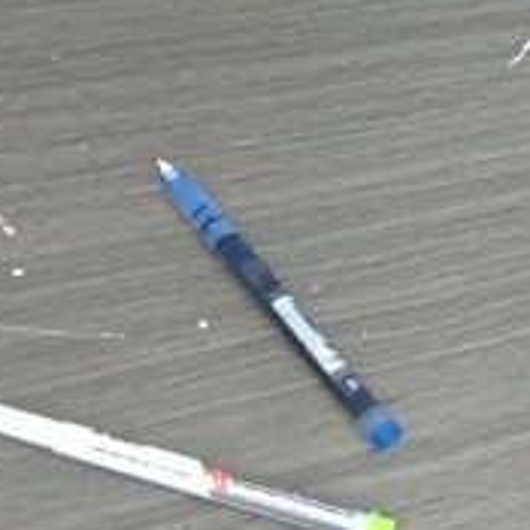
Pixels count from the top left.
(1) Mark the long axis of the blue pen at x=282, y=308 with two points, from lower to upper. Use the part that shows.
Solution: x=395, y=443 and x=158, y=159
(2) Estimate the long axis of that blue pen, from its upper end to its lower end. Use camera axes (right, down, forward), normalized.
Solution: x=0.55, y=0.70, z=-0.45
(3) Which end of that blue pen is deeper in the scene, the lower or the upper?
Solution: The upper end.
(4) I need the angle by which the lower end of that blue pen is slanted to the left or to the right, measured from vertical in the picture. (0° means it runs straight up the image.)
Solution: To the right by 40 degrees.
